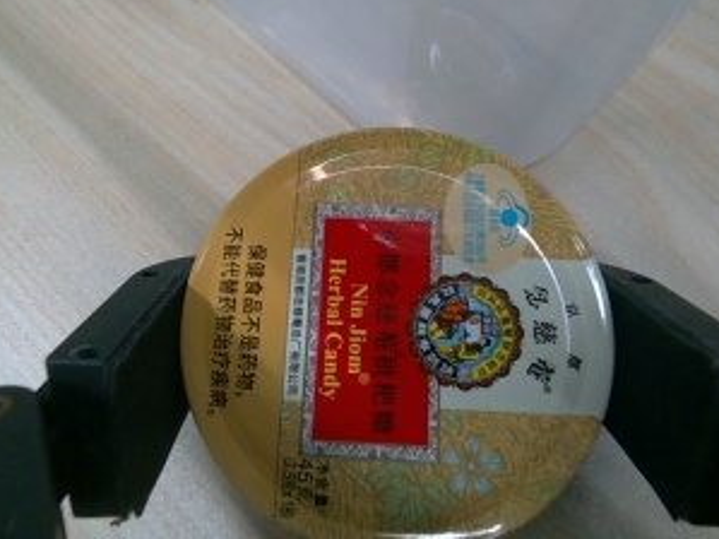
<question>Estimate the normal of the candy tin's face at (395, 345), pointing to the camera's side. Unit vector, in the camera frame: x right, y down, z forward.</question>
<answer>x=0.01, y=-0.20, z=-0.98</answer>
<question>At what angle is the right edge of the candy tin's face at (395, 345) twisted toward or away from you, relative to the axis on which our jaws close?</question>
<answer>3 degrees toward</answer>
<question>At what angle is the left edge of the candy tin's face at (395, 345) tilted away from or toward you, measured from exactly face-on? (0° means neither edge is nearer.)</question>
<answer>4 degrees toward</answer>
